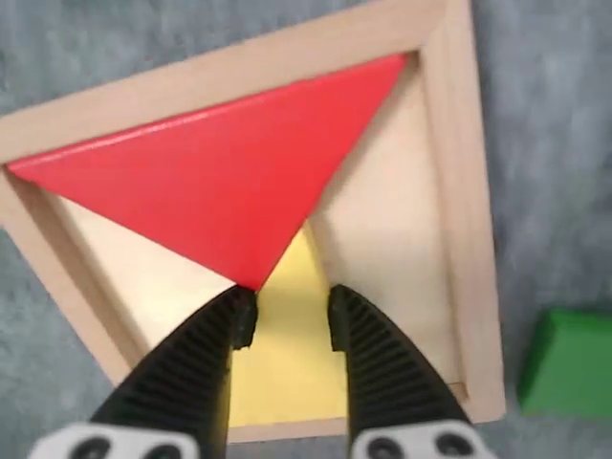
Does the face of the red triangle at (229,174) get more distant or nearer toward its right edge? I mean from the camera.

nearer

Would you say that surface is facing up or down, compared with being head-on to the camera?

down

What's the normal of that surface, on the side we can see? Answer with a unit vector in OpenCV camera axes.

[-0.09, 0.52, -0.85]

